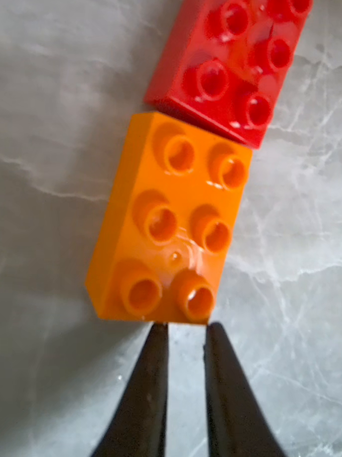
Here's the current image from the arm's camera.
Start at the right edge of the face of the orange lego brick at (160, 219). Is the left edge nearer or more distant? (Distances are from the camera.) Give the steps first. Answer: Normal (right, down, forward): x=0.36, y=0.23, z=-0.91
Result: Nearer.
